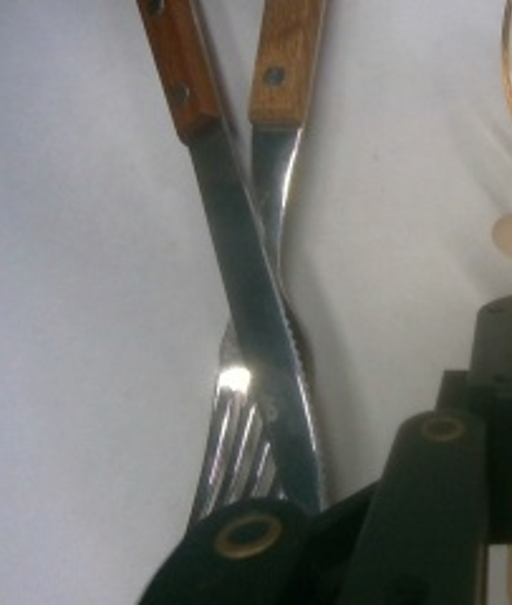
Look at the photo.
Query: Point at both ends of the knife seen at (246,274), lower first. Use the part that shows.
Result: (317,512) and (166,0)
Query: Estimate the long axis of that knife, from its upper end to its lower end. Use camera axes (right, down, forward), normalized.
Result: (0.25, 0.92, -0.30)
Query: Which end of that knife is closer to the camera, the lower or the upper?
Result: lower
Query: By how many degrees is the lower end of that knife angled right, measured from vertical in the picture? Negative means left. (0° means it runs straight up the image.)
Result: 16
